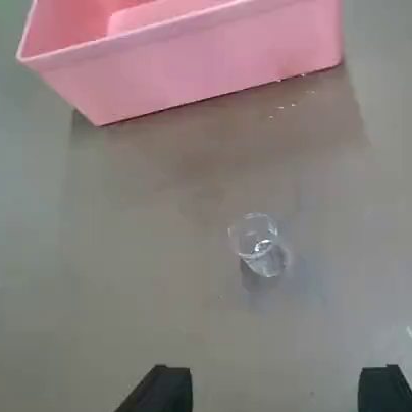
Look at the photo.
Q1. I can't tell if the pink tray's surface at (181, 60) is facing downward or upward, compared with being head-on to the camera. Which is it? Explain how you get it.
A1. Normal (right, down, forward): (0.05, 0.87, -0.49)
Result: down

